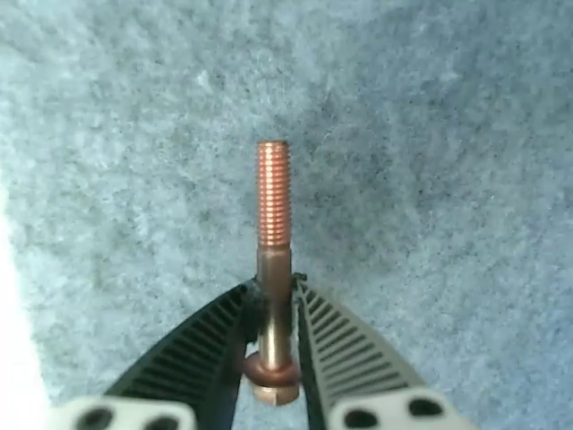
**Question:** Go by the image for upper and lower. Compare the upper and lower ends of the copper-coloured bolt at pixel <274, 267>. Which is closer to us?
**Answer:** The upper end.

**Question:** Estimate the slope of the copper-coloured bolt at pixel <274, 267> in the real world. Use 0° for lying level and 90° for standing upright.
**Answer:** 16°.

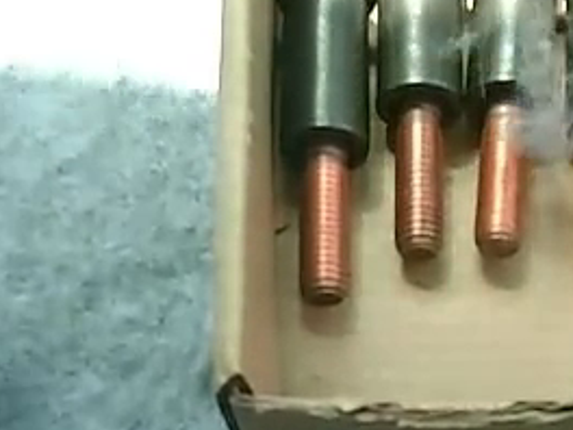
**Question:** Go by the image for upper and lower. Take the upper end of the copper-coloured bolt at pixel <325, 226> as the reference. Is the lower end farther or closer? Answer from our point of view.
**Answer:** Closer.

